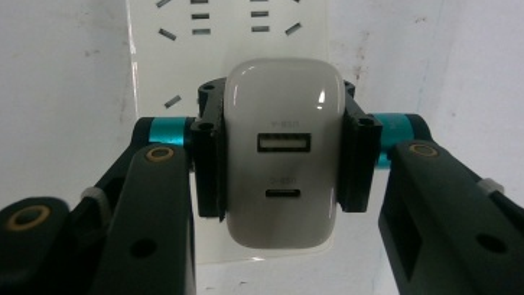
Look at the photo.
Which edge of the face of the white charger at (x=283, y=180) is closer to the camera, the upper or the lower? The upper edge
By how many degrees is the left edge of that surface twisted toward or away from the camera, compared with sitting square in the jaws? Away from the camera by 1 deg
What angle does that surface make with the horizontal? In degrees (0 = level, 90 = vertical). 9 deg
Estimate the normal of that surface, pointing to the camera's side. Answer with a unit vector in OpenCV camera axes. [0.04, 0.31, -0.95]
